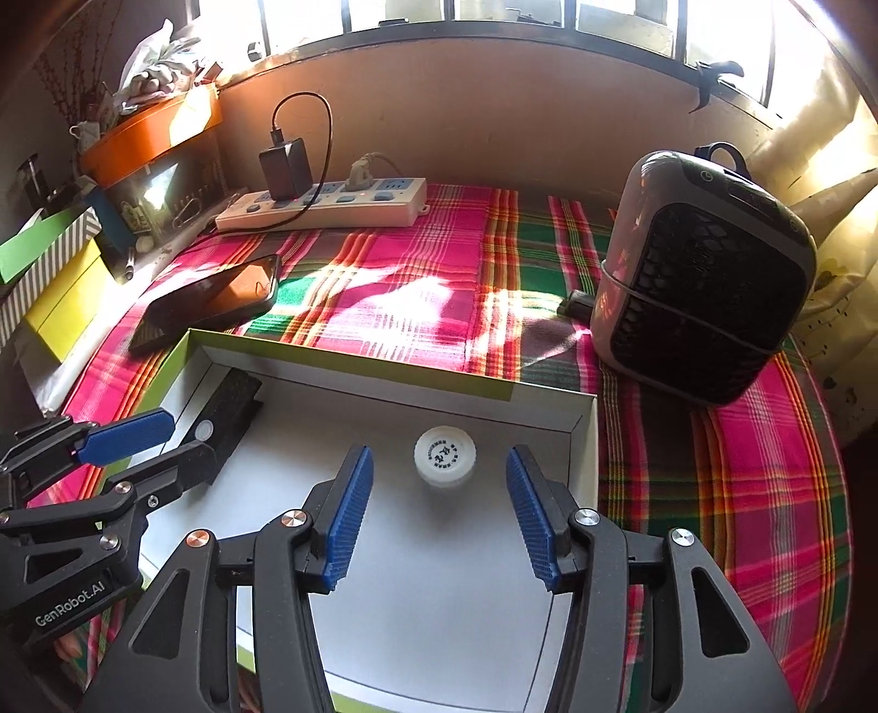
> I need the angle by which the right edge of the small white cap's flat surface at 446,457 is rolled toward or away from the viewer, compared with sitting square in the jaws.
3° toward the viewer.
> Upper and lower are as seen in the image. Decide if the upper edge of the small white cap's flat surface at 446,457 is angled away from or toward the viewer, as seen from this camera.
Away from the viewer.
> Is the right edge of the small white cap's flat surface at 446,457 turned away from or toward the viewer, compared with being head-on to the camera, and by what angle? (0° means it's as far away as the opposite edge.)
2° toward the viewer.
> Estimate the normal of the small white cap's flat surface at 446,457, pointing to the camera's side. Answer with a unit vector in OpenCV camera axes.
x=-0.04, y=-0.62, z=-0.78
